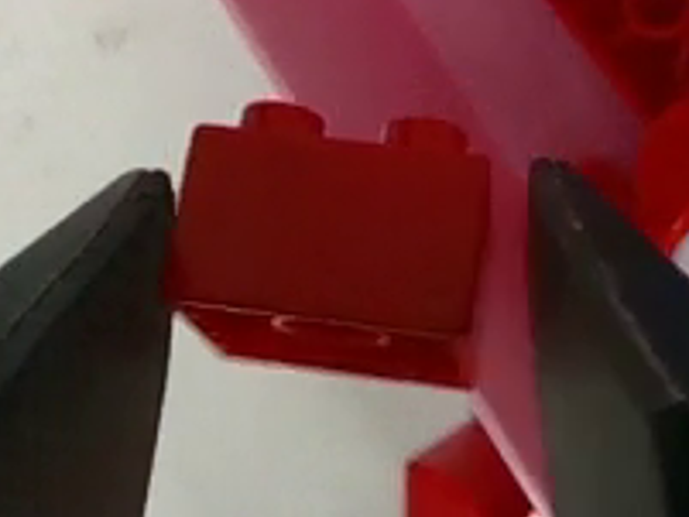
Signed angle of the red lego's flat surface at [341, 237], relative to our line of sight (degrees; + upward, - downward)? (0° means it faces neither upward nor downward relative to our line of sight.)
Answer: 9
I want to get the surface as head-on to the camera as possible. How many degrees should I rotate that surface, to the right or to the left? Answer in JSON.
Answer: {"turn": "right", "degrees": 4}
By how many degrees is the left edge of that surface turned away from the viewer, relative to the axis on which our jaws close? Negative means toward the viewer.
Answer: 2
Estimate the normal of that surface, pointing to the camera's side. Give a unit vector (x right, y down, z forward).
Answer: (-0.07, -0.14, -0.99)
